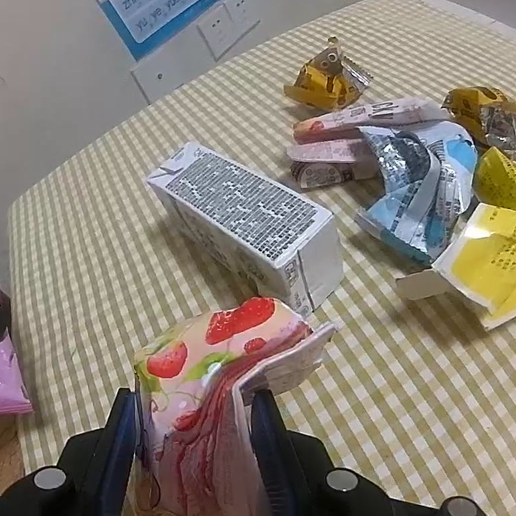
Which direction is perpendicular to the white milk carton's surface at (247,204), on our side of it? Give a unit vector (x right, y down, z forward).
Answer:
x=-0.26, y=-0.58, z=-0.77
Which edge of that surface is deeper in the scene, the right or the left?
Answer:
The left edge.
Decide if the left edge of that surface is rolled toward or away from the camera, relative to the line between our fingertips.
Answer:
Away.
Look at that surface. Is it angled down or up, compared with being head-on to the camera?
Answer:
Up.
